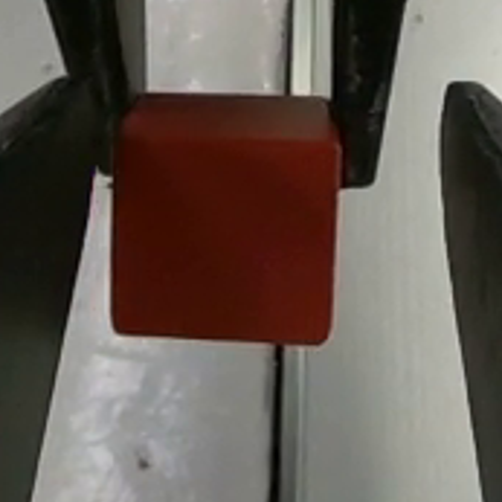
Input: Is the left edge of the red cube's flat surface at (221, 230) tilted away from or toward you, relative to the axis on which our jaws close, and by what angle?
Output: 1° toward
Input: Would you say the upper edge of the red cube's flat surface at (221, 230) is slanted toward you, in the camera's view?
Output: yes
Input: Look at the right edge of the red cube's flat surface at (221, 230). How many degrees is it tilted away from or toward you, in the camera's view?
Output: 4° toward
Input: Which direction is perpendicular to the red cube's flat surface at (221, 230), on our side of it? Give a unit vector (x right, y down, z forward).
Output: (-0.04, 0.30, -0.95)
